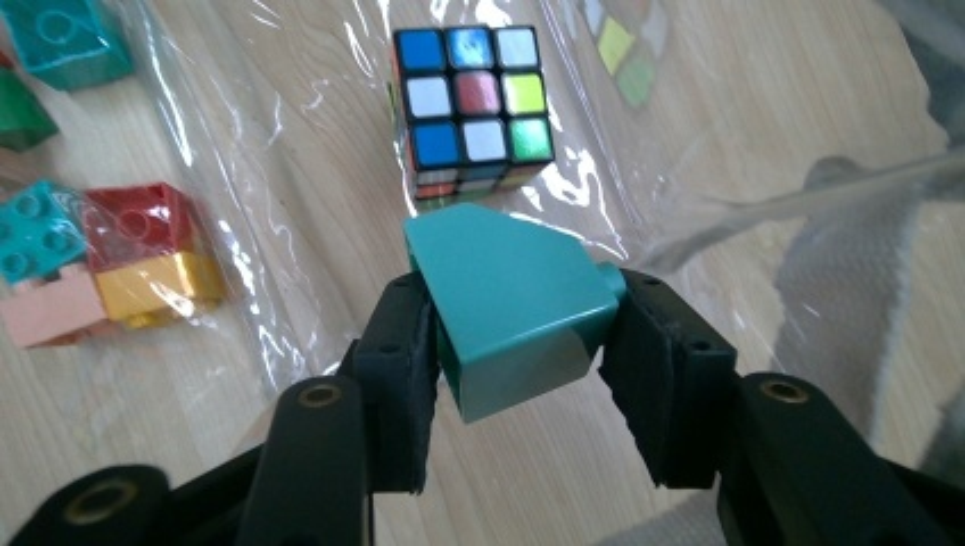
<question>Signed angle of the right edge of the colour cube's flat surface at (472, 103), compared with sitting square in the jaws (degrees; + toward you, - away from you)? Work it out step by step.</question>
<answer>Normal (right, down, forward): (0.19, -0.07, -0.98)
Line between the fingertips: (1.00, 0.01, 0.01)
Result: -11</answer>
